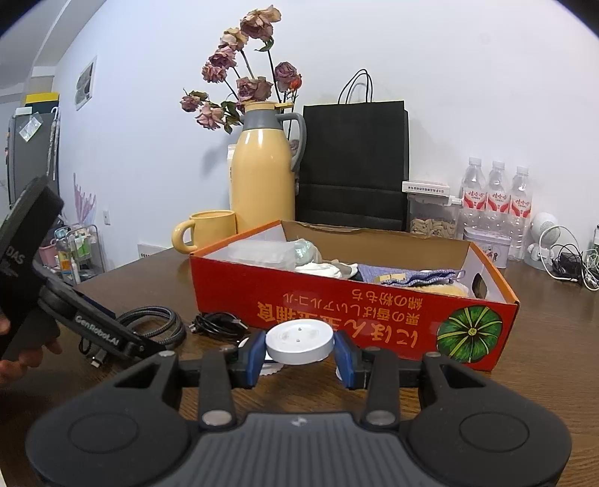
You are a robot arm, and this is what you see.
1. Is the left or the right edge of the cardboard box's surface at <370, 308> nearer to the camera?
Right
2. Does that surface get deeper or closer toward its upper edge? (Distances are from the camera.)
Closer
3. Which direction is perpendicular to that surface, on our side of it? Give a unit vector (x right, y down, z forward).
x=-0.39, y=0.27, z=-0.88
